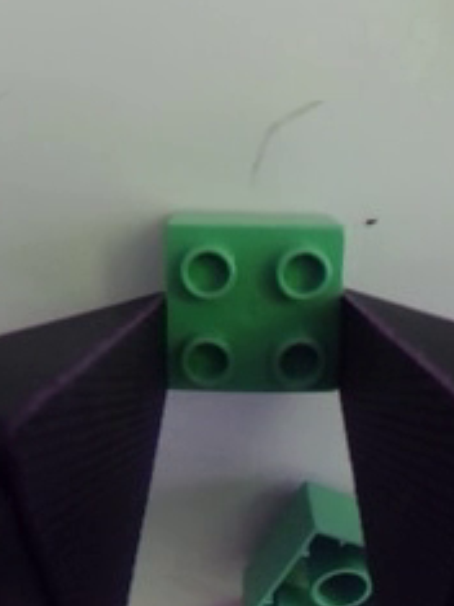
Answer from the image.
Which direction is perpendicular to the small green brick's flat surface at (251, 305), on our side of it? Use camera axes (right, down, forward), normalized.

x=-0.01, y=0.32, z=-0.95

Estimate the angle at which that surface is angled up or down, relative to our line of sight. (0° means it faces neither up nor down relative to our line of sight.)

Down by 19°

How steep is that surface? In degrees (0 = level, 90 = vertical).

4°

